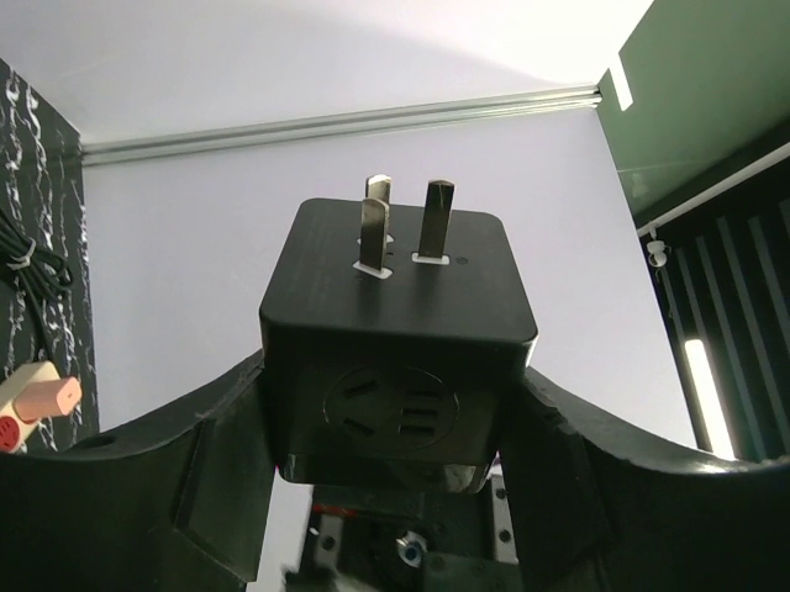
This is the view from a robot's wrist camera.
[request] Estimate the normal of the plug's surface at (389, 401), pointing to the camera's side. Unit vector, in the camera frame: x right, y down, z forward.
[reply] x=-0.04, y=0.54, z=-0.84
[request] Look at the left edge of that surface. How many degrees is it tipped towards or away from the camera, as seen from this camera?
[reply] Away by 4 degrees.
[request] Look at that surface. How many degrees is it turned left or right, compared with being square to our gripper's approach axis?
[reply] Left by 2 degrees.
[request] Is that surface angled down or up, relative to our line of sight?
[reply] Down.
